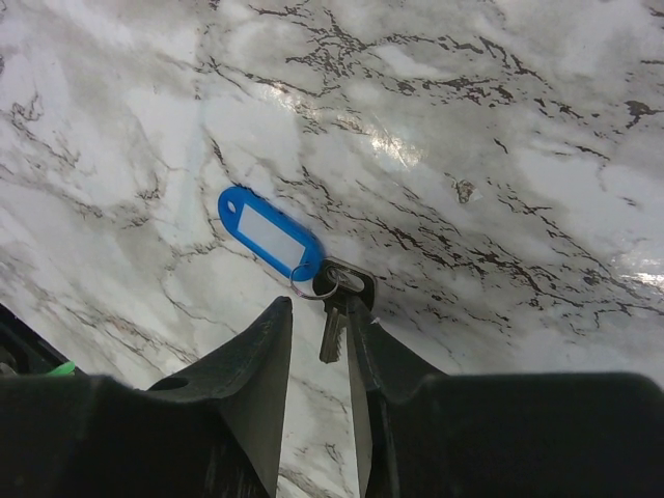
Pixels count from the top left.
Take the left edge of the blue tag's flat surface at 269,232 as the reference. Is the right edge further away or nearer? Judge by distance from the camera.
nearer
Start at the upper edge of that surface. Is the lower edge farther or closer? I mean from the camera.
farther
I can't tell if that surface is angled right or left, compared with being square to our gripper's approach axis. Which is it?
left
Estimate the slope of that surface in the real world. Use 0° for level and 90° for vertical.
2°
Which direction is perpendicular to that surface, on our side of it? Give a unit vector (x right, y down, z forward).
[-0.49, 0.42, -0.76]
